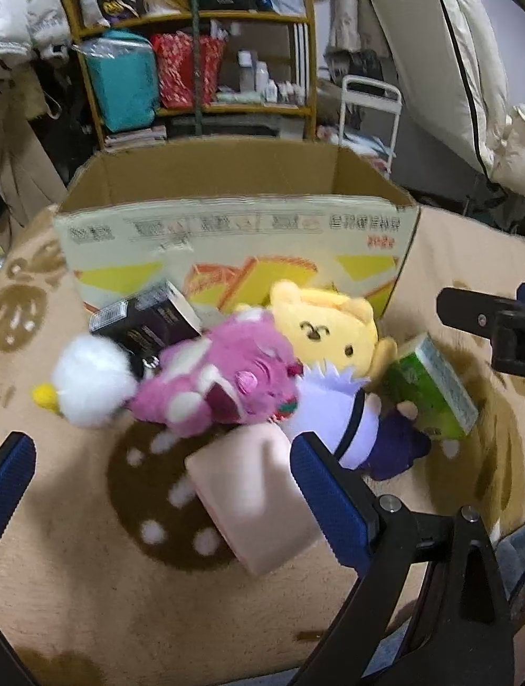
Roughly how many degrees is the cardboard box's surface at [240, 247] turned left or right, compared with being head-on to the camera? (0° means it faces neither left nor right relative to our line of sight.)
10 degrees right.
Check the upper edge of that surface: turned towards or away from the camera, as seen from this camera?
Towards the camera.
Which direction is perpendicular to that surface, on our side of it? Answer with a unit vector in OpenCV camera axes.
[0.16, 0.79, -0.59]
